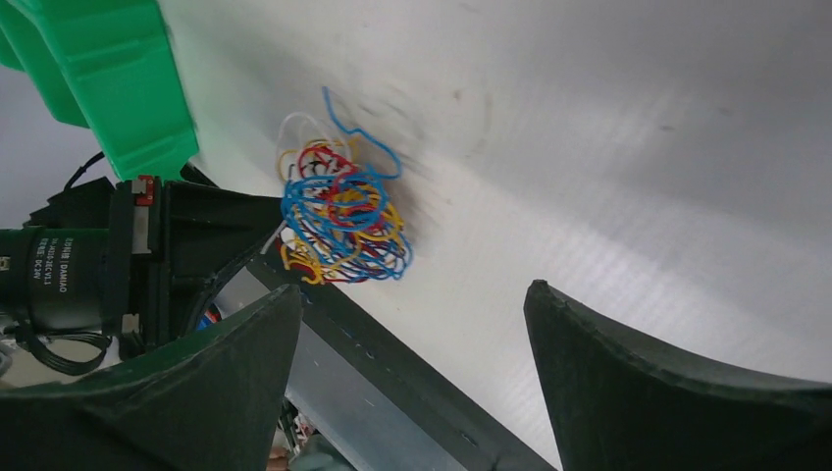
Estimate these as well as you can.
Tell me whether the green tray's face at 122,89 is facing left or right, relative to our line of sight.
Right

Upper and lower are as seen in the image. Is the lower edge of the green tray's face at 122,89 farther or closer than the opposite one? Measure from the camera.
Farther

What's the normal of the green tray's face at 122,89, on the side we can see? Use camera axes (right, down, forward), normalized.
(0.84, 0.47, -0.26)

